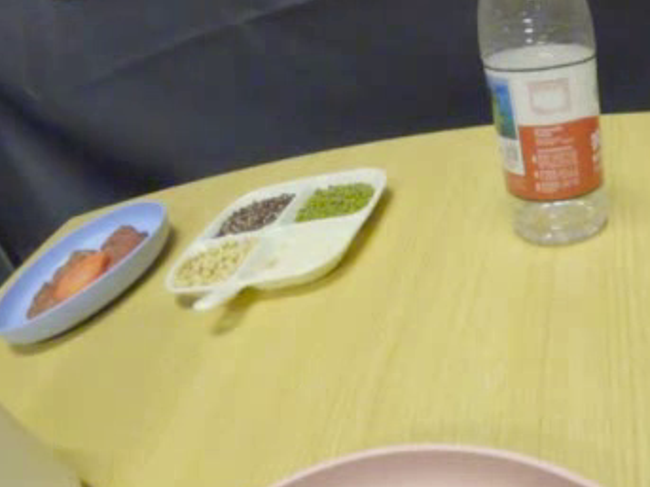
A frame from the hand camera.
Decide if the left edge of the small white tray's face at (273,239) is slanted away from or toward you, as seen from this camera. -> away
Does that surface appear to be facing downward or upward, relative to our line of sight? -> up
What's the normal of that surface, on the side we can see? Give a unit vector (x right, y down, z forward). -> [-0.33, -0.82, -0.46]
